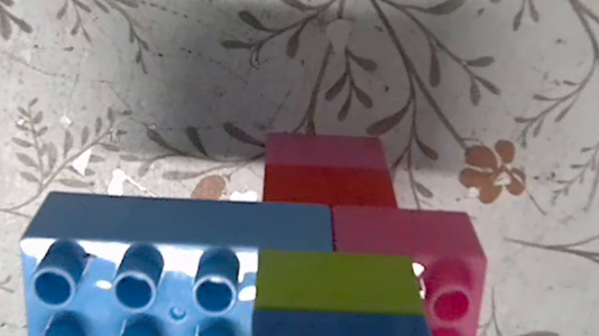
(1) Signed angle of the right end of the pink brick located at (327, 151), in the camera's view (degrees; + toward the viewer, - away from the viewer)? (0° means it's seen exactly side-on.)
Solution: -5
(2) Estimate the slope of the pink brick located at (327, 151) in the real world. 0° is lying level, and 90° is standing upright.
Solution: 1°.
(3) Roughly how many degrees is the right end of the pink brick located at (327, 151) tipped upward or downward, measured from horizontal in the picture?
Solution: Down by 2°.
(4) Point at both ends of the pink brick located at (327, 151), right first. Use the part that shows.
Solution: (389, 153) and (265, 148)
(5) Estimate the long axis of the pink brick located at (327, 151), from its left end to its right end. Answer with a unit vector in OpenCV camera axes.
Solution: x=1.00, y=0.04, z=0.04
